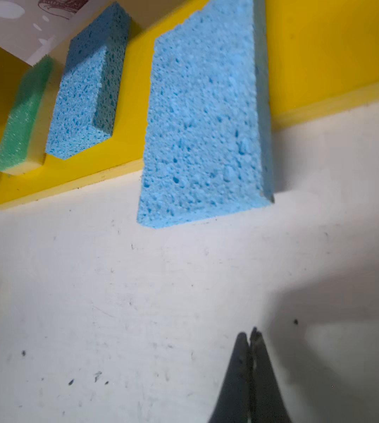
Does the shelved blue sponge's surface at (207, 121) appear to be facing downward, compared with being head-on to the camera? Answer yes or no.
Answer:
No
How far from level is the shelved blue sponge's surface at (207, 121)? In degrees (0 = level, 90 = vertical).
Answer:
1°
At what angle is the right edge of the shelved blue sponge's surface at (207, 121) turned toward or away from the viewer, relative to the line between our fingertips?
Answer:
Toward the viewer by 29°
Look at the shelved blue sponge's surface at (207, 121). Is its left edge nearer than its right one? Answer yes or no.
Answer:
No
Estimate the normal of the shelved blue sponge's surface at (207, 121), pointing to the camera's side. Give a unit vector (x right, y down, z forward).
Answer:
[-0.67, -0.22, -0.71]
